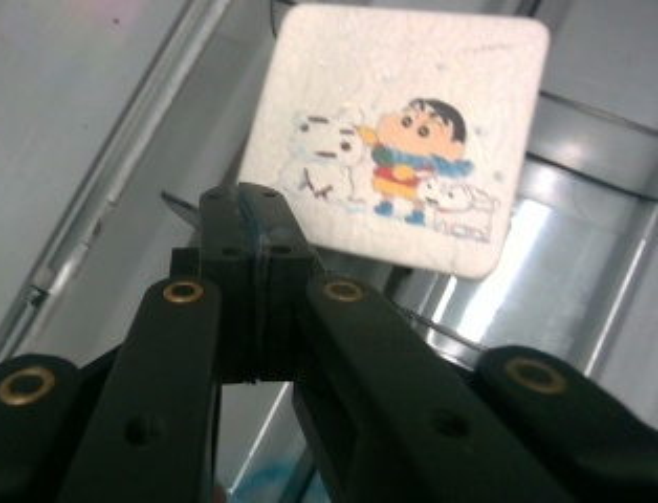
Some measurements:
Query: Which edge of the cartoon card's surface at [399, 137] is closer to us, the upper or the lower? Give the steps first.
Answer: Normal (right, down, forward): x=-0.09, y=-0.14, z=-0.99
Result: Lower
